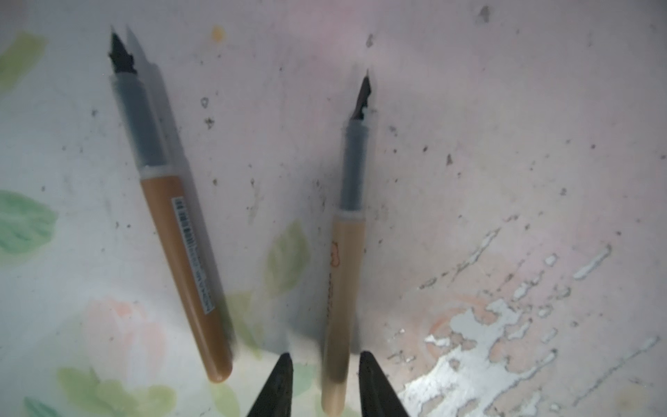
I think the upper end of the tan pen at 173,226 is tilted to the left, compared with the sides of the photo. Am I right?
Yes.
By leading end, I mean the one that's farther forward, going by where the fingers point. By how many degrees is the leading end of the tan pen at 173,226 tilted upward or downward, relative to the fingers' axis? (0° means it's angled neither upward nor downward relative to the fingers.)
Upward by 74 deg.
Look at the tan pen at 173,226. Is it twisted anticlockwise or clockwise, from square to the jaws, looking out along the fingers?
Anticlockwise.
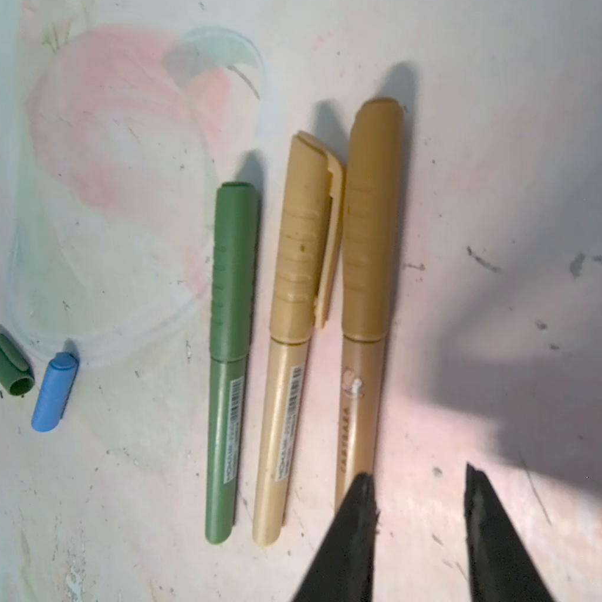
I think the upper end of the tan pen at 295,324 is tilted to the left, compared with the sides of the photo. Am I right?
No.
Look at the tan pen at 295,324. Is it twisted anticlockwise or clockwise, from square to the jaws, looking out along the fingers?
Clockwise.
